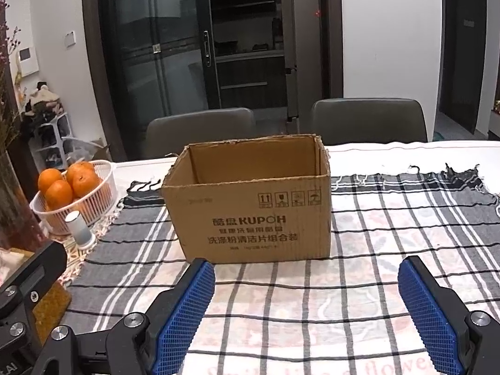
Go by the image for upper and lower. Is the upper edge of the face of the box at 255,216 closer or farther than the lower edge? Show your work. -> Normal (right, down, forward): (-0.11, 0.54, -0.84)
Result: closer
